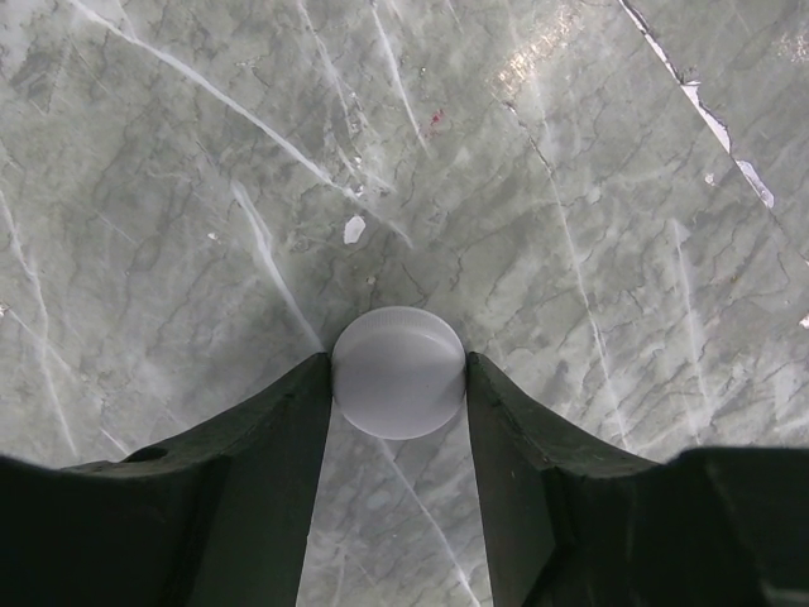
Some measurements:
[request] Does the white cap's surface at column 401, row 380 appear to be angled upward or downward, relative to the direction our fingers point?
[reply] Up.
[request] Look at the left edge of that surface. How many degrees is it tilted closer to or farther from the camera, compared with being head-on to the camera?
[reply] Closer by 1 deg.
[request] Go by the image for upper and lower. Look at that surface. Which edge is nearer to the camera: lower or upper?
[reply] Upper.
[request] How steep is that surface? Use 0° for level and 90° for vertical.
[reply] 1 deg.
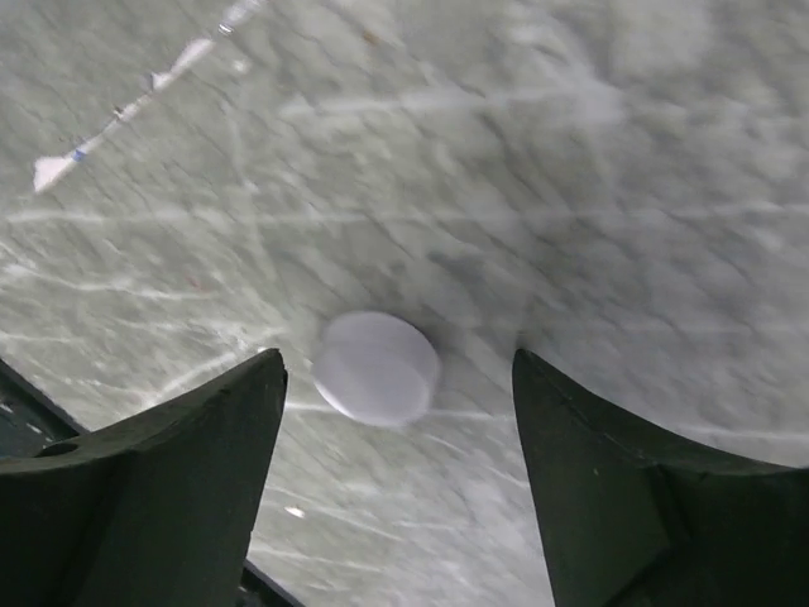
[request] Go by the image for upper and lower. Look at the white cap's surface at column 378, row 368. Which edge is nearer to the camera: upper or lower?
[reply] Upper.
